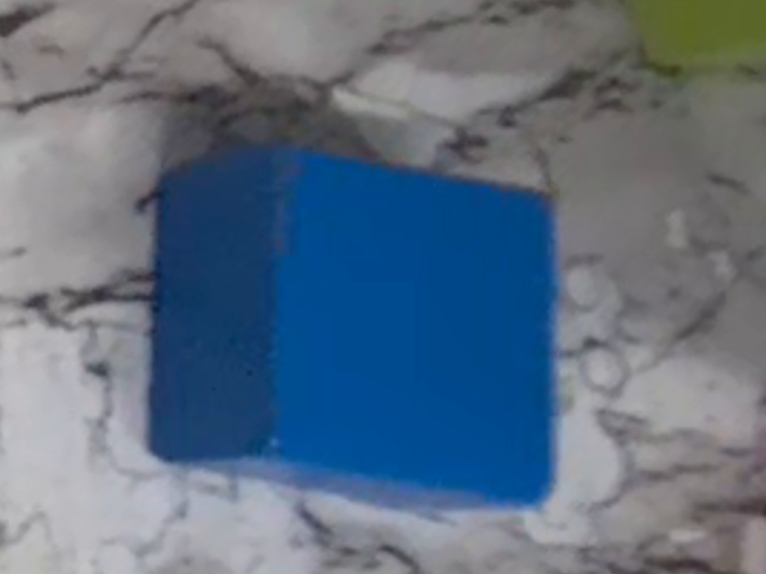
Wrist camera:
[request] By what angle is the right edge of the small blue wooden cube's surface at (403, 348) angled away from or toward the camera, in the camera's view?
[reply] Away by 44°
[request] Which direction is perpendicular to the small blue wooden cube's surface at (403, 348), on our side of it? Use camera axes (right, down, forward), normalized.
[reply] [0.69, -0.12, -0.72]
